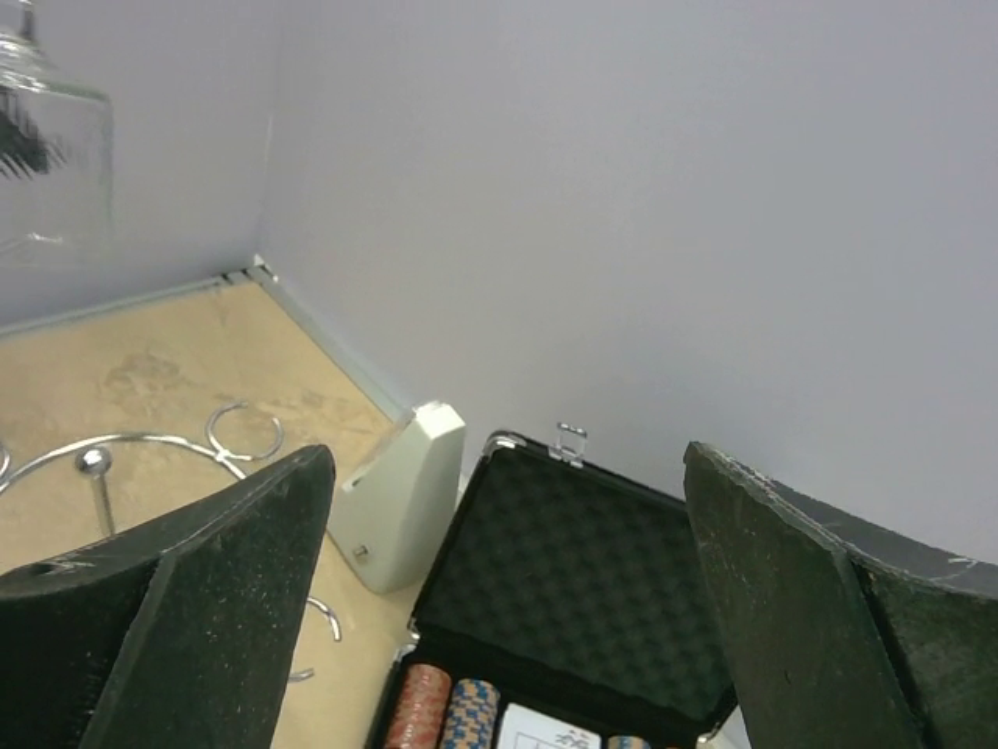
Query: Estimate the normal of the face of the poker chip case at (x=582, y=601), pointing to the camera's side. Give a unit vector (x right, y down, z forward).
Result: [-0.06, 0.33, -0.94]
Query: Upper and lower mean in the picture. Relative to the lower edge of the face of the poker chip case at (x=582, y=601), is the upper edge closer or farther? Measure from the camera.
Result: Closer
